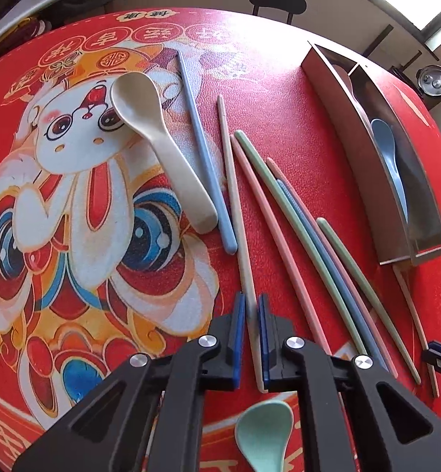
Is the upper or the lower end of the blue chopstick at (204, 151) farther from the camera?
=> The upper end
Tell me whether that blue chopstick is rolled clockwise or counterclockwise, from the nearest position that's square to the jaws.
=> Counterclockwise
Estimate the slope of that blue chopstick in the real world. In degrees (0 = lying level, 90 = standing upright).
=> 1°
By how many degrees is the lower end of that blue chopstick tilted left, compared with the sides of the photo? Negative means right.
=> -15
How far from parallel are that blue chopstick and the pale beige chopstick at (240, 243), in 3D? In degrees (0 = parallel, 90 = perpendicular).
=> 9°
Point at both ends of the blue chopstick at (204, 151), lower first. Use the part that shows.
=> (233, 254) and (178, 51)
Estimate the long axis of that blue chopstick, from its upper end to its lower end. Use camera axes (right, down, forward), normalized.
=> x=0.28, y=0.93, z=-0.23
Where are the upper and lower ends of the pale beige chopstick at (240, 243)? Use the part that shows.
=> (220, 94) and (264, 392)
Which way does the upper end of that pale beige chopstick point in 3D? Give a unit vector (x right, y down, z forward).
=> x=-0.12, y=-0.96, z=0.27
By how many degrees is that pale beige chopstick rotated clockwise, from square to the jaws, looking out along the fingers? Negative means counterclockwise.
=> -10
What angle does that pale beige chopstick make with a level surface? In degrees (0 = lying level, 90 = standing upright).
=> 1°
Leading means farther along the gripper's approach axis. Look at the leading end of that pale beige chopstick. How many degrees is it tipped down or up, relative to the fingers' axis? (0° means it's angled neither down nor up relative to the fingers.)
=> Up by 61°
